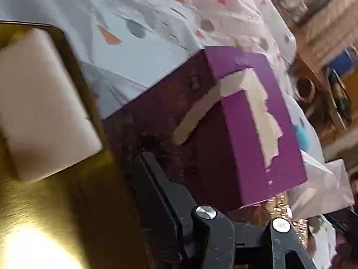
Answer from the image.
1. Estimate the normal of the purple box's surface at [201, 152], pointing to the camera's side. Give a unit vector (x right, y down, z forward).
x=-0.63, y=-0.12, z=-0.77
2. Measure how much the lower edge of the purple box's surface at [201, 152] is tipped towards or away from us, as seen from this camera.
towards by 5 deg
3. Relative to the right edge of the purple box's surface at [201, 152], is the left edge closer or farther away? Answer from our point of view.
farther away
